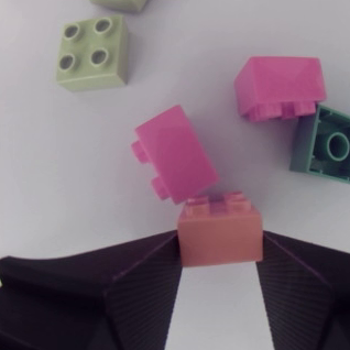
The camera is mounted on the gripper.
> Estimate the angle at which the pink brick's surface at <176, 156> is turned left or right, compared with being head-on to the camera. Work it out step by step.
Normal (right, down, forward): (-0.06, 0.06, -1.00)
Result: left by 3 degrees
